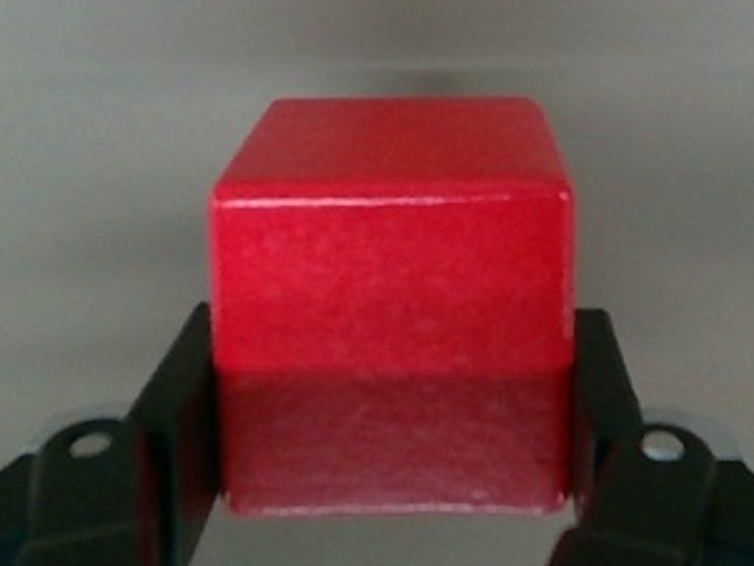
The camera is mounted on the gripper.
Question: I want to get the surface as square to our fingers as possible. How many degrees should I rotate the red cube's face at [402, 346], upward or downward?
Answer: turn it 1° downward

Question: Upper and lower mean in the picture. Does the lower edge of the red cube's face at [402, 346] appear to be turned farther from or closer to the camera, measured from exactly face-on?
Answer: farther from the camera

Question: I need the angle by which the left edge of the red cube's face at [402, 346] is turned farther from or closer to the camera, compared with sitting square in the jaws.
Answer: 1° closer to the camera

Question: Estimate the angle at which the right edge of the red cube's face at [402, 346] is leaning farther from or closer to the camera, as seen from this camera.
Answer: 3° closer to the camera

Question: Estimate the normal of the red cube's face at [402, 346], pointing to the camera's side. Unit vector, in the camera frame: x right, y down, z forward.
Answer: x=-0.07, y=0.35, z=-0.93

